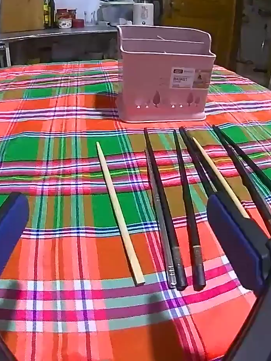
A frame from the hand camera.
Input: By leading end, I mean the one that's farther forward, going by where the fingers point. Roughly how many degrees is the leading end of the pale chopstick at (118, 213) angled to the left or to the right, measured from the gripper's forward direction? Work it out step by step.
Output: Ends: upper (96, 141); lower (141, 284)
Axis, lower to upper (right, down, forward): (-0.28, -0.65, 0.71)
Fingers: (-0.08, -0.47, 0.88)
Result: to the left by 13 degrees
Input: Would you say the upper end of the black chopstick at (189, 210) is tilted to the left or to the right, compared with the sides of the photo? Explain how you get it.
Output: Ends: upper (174, 130); lower (200, 290)
Result: to the left
